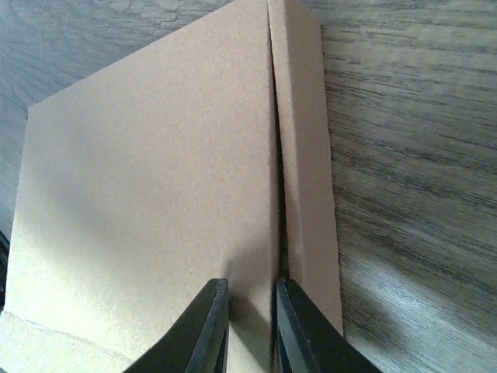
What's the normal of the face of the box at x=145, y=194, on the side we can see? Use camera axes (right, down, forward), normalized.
(-0.55, -0.07, -0.83)
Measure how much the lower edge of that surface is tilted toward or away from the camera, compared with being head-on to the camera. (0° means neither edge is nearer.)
5 degrees toward.
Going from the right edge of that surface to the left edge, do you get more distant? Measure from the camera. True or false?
True.
